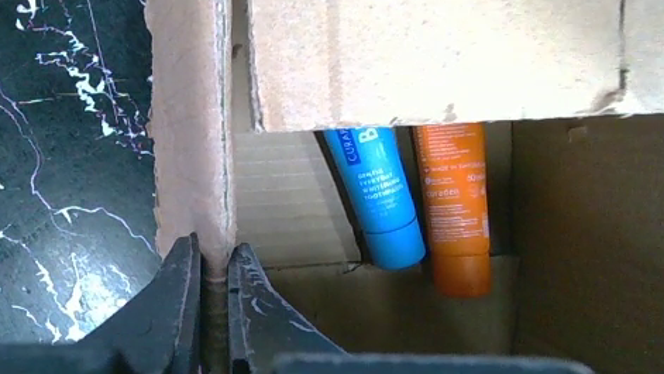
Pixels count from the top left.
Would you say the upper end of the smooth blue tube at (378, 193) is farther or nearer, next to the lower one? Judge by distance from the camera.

nearer

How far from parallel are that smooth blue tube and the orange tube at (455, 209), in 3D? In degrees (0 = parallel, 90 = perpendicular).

12°

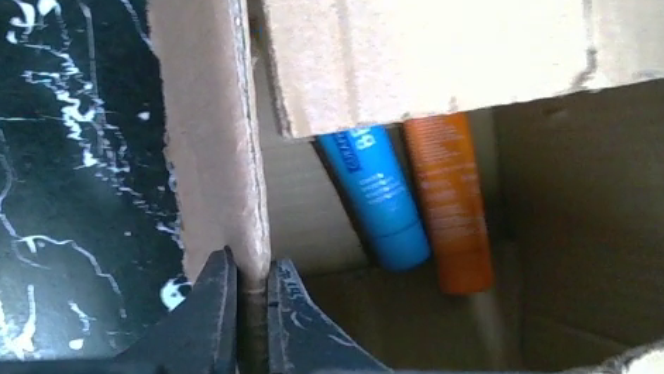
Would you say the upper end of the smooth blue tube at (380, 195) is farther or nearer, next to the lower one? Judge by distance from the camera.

nearer

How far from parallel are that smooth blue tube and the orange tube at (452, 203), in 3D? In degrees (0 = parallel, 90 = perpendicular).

11°

